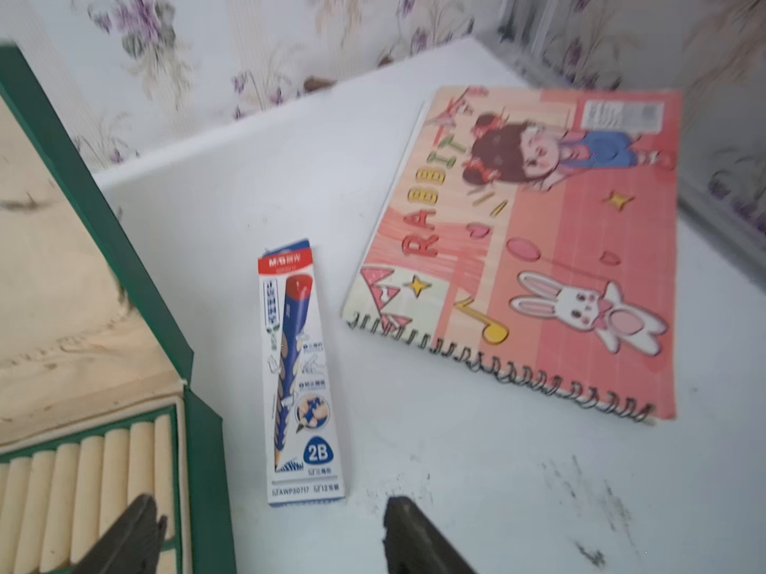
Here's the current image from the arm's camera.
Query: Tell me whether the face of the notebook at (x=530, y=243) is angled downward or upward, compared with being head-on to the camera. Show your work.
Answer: Normal (right, down, forward): x=0.04, y=-0.57, z=-0.82
Result: upward
